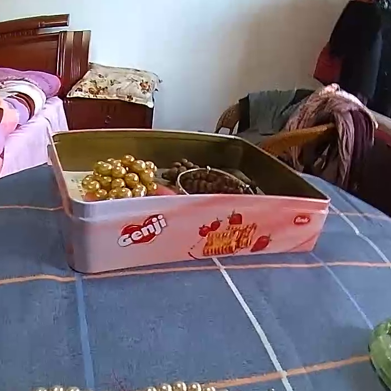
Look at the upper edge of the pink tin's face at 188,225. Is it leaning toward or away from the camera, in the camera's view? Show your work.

Normal (right, down, forward): [0.43, 0.38, -0.82]
Result: toward

